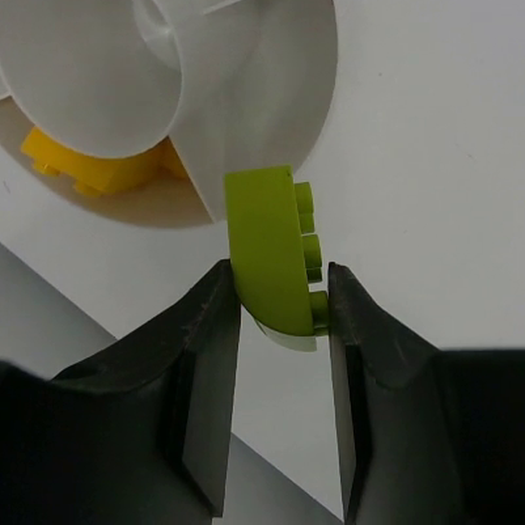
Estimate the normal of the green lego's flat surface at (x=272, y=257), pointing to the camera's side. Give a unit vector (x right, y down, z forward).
(-0.14, -0.03, -0.99)
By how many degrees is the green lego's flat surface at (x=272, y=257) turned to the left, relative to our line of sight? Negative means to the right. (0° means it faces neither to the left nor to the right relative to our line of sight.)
7
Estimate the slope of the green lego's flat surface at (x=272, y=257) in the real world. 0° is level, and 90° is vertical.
38°
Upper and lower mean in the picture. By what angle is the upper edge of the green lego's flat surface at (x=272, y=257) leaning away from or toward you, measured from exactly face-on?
away by 2°
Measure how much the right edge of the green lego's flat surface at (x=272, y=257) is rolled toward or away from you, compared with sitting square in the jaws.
toward by 3°
